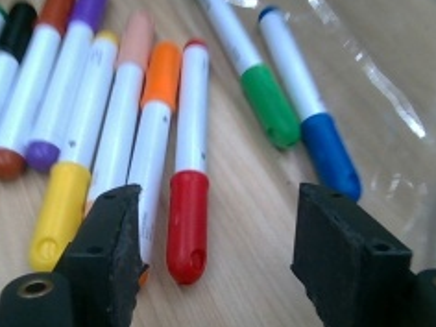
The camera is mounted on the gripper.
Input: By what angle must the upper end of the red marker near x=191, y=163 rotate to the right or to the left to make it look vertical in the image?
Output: Turn it 4 degrees left.
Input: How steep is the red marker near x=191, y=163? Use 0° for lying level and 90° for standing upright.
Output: 1 degree.
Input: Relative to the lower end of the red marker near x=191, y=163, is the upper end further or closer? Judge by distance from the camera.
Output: Further.
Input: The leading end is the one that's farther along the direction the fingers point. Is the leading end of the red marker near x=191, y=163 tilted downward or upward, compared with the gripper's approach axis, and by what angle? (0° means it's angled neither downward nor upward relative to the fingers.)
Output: 41 degrees up.
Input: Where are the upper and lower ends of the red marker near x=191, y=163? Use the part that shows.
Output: x=199, y=39 and x=183, y=283
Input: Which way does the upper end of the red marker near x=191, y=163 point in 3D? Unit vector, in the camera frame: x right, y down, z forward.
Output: (0.02, -0.82, 0.57)
